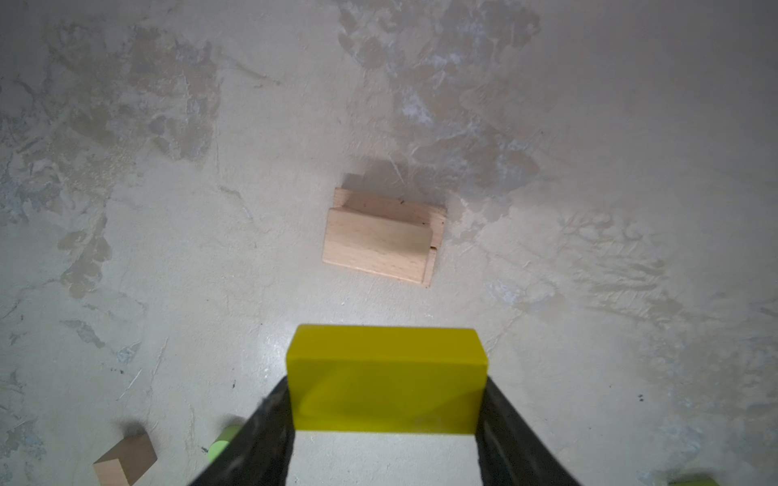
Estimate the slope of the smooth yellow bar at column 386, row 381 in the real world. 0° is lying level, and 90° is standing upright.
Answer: 5 deg
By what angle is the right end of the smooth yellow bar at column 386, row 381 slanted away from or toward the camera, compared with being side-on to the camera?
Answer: 0 deg
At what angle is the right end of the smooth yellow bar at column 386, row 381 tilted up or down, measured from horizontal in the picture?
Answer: down by 1 deg
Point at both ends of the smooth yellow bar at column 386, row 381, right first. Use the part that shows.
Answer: column 490, row 382 and column 283, row 380
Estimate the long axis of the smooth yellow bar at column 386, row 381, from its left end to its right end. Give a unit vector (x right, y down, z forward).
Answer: x=1.00, y=0.01, z=0.01
